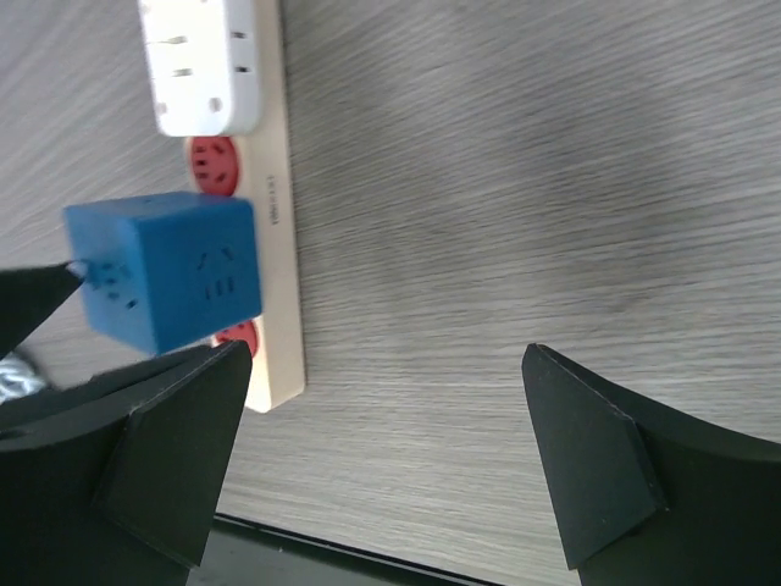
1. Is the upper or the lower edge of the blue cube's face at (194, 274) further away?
the lower edge
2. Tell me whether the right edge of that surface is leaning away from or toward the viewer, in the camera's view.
away from the viewer
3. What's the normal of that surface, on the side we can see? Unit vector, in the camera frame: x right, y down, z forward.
(0.85, 0.15, -0.50)
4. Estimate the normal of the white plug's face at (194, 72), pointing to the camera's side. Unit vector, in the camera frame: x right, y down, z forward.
(-0.54, 0.27, -0.80)
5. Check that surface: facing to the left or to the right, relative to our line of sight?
to the left
